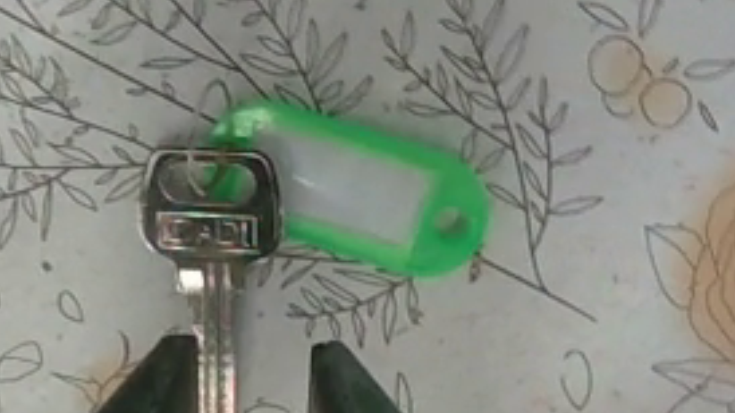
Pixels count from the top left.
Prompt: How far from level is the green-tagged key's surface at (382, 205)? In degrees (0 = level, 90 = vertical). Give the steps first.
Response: Normal (right, down, forward): x=0.02, y=0.16, z=-0.99
Up: x=0.06, y=0.18, z=-0.98
Result: 3 degrees

